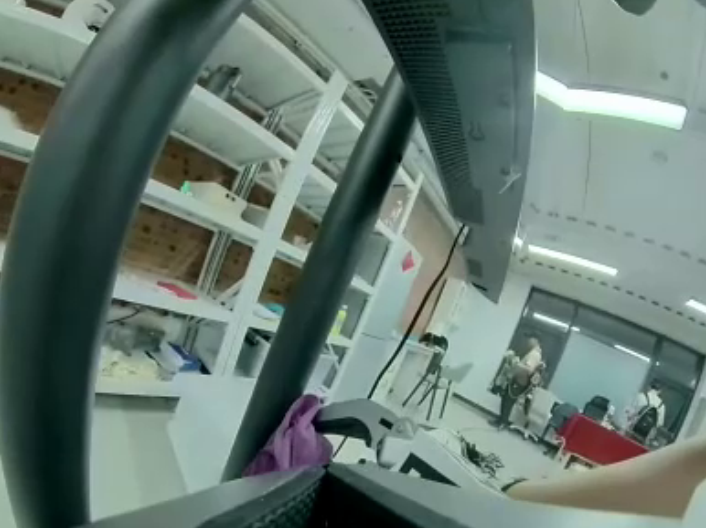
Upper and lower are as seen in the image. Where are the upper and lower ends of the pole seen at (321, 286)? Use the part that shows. (417, 79) and (235, 482)
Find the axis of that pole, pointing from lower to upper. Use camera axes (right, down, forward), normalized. [0.41, -0.90, 0.14]
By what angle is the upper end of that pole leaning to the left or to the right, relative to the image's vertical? to the right by 24 deg
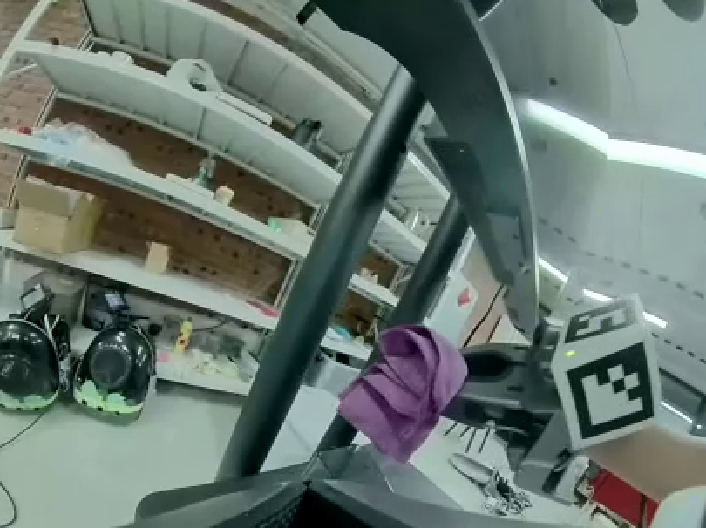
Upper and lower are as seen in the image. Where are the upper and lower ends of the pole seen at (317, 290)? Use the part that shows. (416, 74) and (232, 487)
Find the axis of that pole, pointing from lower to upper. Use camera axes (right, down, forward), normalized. [0.41, -0.90, 0.14]
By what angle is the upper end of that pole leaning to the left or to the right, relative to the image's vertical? to the right by 24 deg
